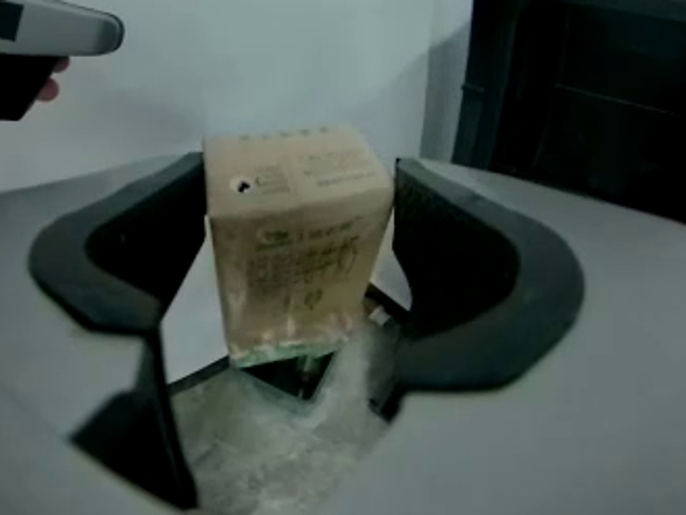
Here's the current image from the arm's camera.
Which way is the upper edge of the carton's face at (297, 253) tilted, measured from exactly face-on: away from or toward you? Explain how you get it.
Normal (right, down, forward): (0.35, 0.77, -0.53)
Result: toward me
